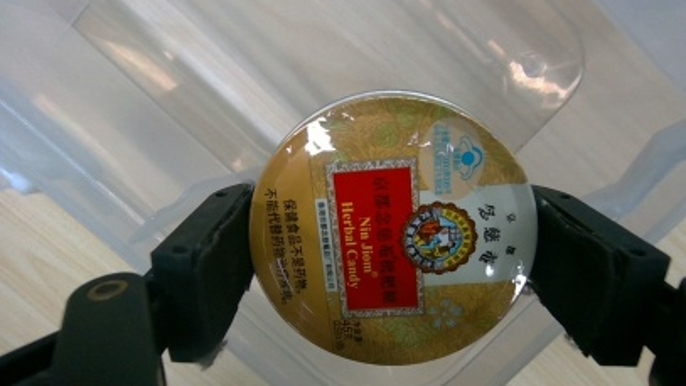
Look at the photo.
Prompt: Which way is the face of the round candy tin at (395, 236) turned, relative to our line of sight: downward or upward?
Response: down

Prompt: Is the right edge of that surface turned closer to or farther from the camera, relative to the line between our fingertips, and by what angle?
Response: 3 degrees closer

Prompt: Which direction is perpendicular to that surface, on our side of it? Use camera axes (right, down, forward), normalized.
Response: [-0.08, 0.15, -0.99]

